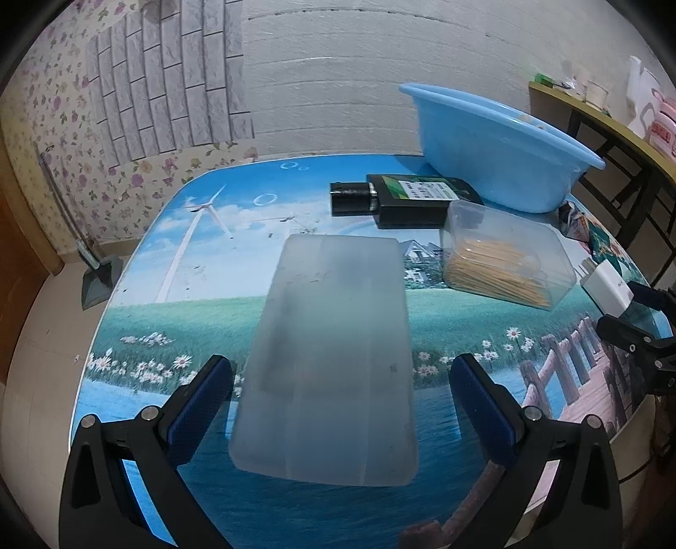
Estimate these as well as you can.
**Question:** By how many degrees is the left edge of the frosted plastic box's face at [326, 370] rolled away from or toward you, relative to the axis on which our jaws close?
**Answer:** Away from me by 1 degree.

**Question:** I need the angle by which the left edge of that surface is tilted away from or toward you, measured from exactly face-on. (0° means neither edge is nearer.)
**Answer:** Away from me by 3 degrees.

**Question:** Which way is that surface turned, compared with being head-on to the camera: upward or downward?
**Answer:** Upward.

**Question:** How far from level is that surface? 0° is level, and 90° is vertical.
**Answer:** 0 degrees.

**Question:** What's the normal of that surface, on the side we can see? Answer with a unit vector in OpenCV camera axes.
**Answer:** (-0.01, -0.70, -0.72)

